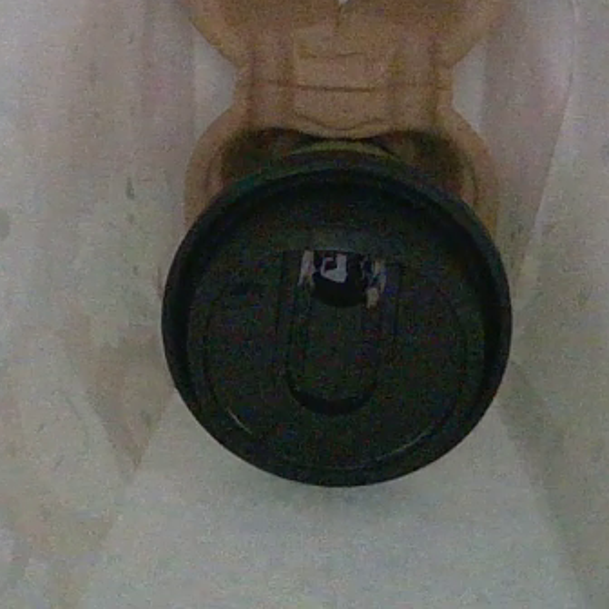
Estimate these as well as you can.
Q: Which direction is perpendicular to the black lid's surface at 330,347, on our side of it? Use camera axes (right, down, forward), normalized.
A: [-0.09, 0.39, -0.92]
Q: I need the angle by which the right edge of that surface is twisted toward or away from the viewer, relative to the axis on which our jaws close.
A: 5° toward
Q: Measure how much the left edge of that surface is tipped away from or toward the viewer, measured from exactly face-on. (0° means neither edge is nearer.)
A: 4° away
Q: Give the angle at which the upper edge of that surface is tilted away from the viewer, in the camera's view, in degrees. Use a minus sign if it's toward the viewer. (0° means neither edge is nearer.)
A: -26
